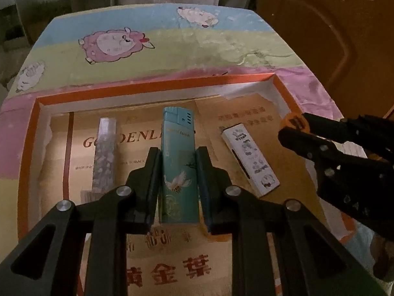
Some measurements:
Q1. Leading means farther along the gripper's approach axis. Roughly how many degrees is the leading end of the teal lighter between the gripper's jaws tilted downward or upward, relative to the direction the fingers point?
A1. Upward by 40°

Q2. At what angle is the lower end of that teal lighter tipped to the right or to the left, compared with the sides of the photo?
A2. To the right by 2°

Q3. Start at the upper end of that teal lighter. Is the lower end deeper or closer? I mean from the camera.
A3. Closer

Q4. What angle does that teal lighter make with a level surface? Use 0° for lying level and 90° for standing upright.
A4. 7°

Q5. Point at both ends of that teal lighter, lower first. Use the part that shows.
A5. (180,223) and (177,106)

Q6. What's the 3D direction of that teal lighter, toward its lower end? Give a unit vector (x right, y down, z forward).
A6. (0.07, 0.93, -0.36)

